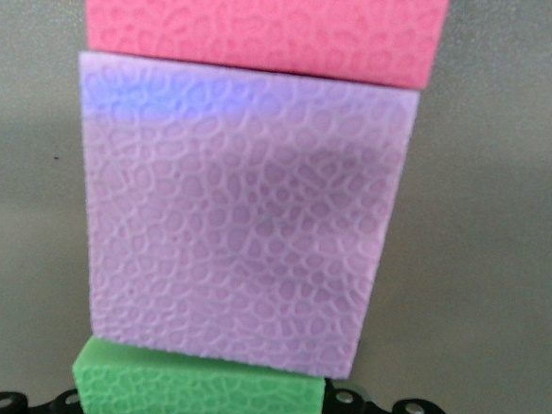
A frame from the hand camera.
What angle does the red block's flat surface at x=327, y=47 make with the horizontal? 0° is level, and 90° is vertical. 2 degrees.
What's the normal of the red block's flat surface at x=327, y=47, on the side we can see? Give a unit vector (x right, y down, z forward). [-0.03, 0.25, -0.97]
